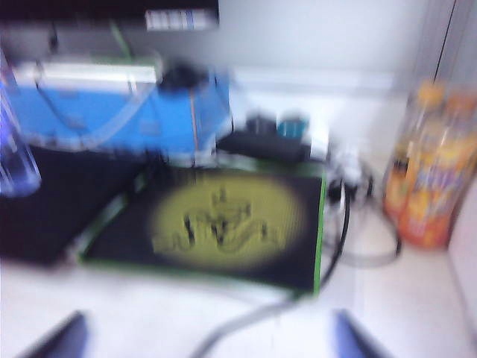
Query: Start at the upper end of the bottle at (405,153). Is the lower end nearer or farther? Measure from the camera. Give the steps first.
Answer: Ends: lower (385,220); upper (427,81)
Axis, upper to lower (right, down, forward): x=-0.05, y=0.89, z=0.45
Result: farther
